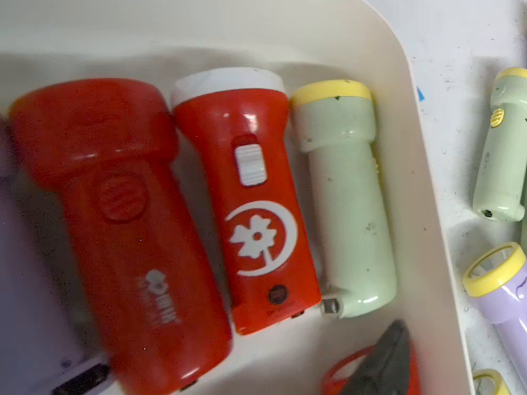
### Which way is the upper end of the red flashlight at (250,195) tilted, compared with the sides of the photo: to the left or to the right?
Left

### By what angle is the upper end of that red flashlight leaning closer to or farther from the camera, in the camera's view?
3 degrees farther

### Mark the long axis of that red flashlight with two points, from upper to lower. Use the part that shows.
(222,68) and (279,322)

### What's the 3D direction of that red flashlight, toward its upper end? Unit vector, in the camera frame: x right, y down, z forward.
(-0.24, -0.97, 0.04)

